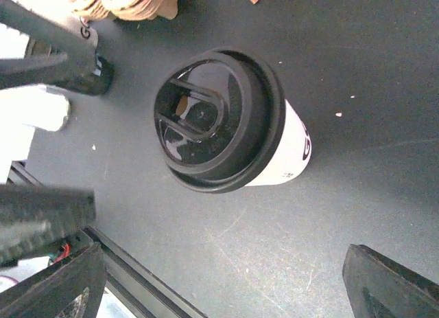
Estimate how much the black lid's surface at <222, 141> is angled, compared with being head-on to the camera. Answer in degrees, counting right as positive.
-35

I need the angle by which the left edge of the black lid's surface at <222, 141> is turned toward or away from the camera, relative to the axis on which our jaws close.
34 deg away

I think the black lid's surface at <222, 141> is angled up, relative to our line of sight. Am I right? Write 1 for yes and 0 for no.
1

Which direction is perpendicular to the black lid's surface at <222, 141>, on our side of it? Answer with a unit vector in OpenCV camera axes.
(-0.57, -0.15, -0.81)

